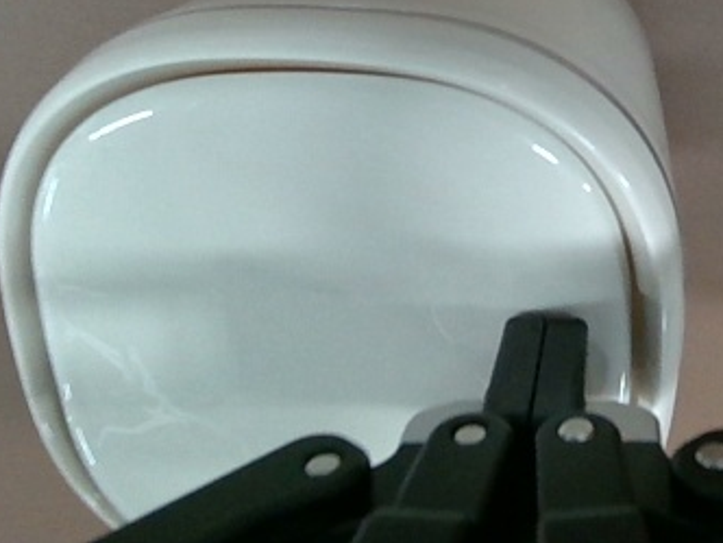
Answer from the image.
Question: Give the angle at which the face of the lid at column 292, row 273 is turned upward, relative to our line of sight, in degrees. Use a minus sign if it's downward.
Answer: -35

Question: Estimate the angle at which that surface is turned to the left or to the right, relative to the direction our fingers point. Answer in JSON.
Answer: {"direction": "left", "degrees": 2}

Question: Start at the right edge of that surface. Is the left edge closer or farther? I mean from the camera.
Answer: farther

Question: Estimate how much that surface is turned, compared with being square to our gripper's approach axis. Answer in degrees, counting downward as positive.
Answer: 12

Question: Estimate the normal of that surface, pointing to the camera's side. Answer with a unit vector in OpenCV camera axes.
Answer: x=-0.27, y=0.54, z=-0.79

